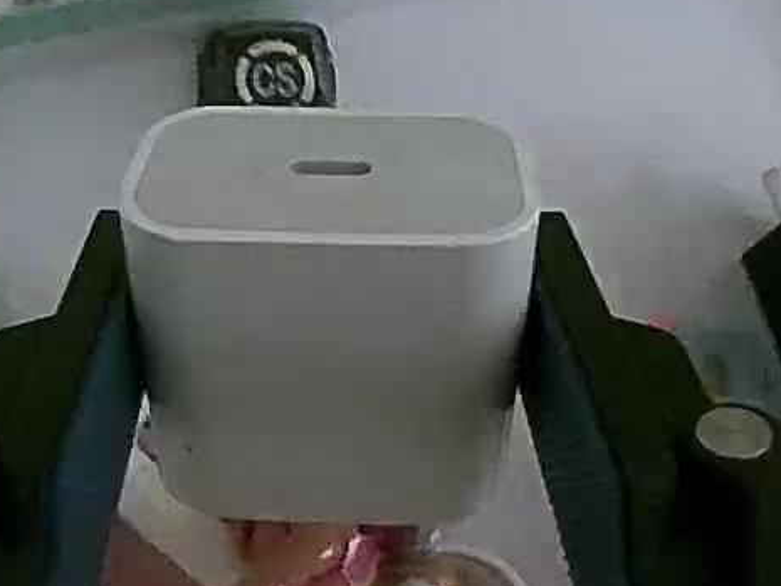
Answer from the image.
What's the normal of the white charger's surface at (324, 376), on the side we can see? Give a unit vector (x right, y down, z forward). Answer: (-0.02, 0.71, -0.71)
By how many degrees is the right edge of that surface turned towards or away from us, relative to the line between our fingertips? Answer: towards by 4 degrees
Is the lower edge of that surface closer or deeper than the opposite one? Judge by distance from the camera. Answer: deeper
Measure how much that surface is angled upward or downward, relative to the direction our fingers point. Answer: down by 12 degrees
